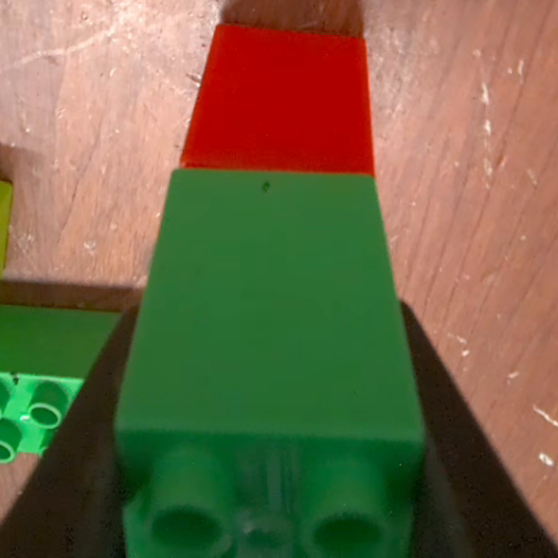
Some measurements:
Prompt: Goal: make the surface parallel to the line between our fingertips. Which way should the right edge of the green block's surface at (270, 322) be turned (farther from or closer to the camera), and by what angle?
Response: turn it closer to the camera by 2 deg

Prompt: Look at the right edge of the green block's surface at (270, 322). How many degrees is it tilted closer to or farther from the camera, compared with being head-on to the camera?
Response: farther from the camera by 2 deg

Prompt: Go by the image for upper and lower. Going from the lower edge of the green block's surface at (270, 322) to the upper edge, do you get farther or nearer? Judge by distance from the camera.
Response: farther

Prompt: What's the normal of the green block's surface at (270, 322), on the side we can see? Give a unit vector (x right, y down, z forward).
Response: x=0.04, y=-0.66, z=-0.75

